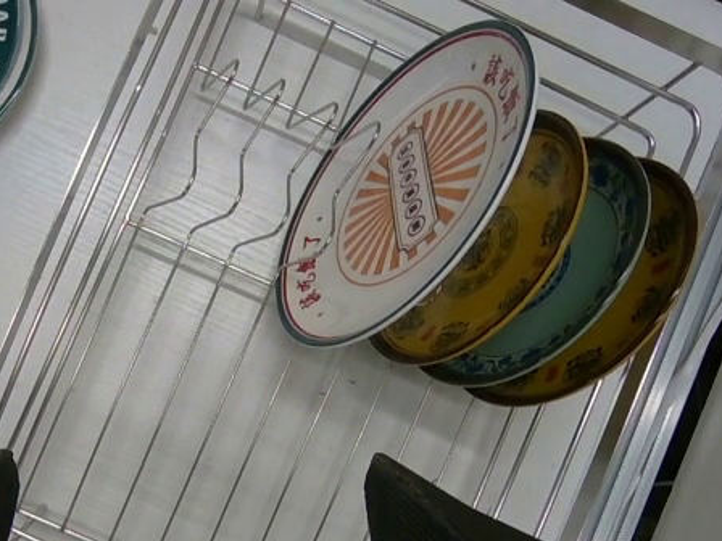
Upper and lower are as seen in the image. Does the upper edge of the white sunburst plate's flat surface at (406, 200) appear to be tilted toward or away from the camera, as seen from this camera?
away from the camera
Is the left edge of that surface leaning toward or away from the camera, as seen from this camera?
away from the camera
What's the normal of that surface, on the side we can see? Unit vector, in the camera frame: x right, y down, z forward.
(-0.74, -0.44, -0.51)
